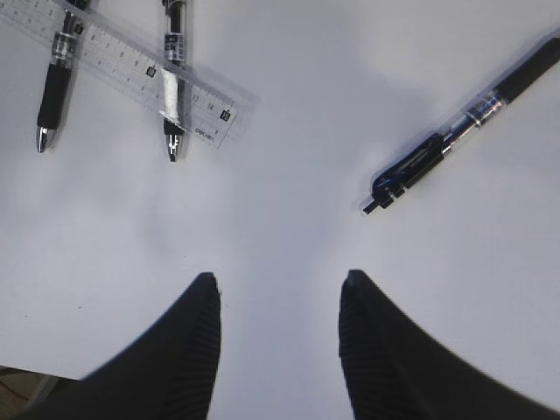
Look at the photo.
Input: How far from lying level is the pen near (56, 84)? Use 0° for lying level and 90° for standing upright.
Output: 0°.
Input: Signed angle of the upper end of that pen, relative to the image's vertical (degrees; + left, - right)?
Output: -13
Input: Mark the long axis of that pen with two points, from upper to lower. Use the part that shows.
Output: (73, 13) and (41, 153)
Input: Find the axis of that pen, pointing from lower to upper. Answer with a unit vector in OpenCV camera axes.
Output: x=0.29, y=-0.94, z=-0.17
